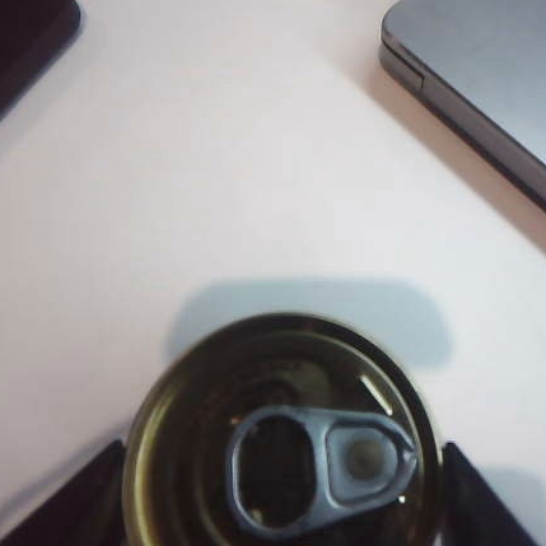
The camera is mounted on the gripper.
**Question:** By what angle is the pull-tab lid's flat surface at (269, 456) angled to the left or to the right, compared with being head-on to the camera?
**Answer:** Left by 9°.

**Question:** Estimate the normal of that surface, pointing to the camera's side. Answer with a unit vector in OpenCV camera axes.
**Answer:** x=-0.15, y=-0.27, z=-0.95

